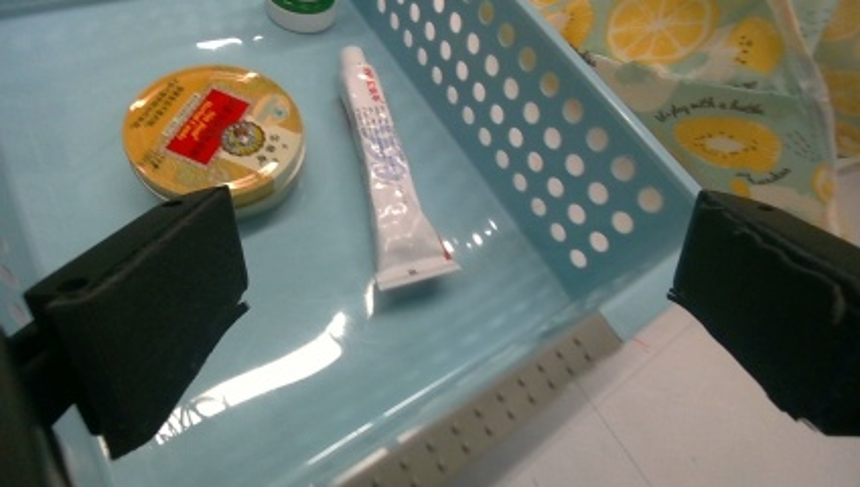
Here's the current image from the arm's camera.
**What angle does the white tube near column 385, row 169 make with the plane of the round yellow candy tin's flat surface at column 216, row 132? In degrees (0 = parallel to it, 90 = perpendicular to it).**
2°

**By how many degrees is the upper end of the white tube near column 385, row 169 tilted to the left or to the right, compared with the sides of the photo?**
left by 16°

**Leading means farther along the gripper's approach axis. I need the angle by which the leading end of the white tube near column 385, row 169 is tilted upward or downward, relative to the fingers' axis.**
up by 52°

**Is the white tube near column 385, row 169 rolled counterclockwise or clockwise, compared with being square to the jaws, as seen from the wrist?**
CCW

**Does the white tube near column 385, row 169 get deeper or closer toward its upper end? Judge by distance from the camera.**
deeper

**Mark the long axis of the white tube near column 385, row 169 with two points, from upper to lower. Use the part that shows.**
column 349, row 47 and column 418, row 280

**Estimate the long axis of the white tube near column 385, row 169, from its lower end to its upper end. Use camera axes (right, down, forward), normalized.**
[-0.28, -0.90, 0.33]

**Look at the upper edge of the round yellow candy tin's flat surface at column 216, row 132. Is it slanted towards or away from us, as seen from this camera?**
away

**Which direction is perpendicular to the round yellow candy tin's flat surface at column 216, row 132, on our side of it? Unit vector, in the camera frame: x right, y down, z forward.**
[0.22, -0.42, -0.88]

